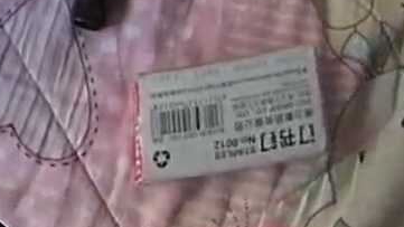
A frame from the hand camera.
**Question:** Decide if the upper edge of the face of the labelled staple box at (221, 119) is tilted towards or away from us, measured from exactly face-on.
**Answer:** away

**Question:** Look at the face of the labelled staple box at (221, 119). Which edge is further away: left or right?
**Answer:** right

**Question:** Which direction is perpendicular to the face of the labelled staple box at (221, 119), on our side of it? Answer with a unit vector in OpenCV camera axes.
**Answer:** x=0.13, y=-0.20, z=-0.97

